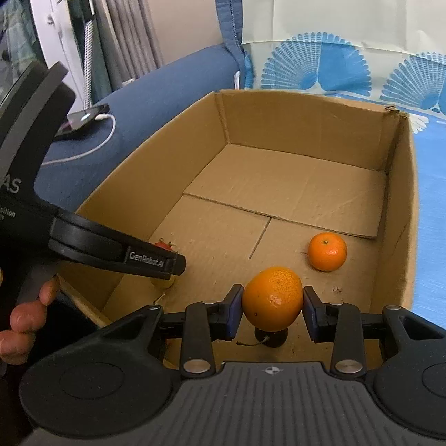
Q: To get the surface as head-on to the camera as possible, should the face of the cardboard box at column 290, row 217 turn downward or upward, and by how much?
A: turn it down by 41 deg
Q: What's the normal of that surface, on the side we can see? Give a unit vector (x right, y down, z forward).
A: (-0.24, -0.64, -0.73)
